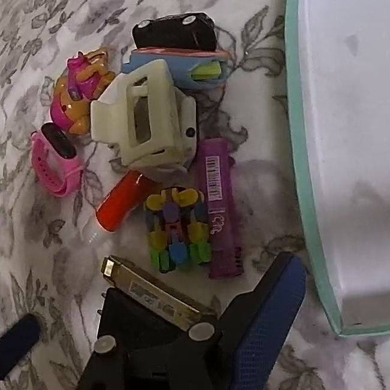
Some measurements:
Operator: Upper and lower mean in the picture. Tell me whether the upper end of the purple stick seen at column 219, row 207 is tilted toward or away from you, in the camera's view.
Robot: away
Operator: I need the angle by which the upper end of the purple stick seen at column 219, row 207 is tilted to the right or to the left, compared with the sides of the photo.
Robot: 8 deg left
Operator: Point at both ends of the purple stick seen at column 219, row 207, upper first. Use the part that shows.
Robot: column 211, row 137 and column 232, row 277
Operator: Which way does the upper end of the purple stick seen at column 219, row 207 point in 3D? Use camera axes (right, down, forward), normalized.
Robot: [-0.10, -0.94, 0.33]
